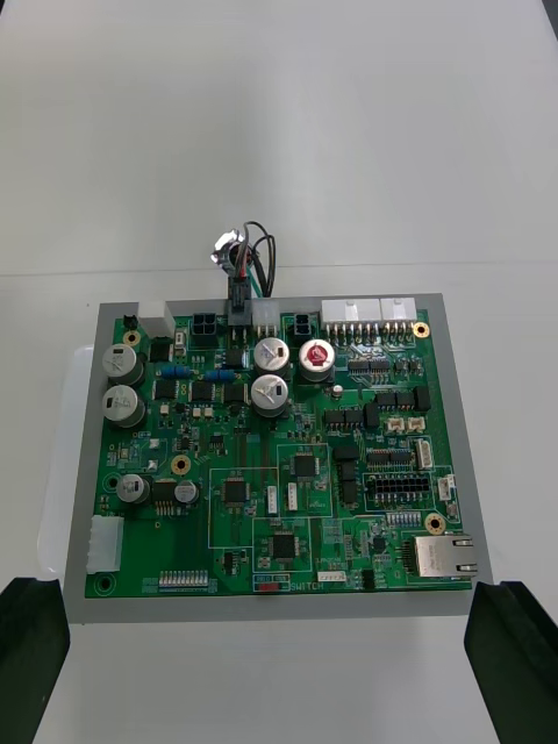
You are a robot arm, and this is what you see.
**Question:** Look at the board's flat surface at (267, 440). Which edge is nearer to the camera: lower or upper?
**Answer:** lower

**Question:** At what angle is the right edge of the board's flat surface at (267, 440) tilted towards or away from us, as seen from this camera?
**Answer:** 2° towards

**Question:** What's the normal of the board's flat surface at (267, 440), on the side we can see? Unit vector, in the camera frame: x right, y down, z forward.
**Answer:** [-0.01, -0.36, -0.93]

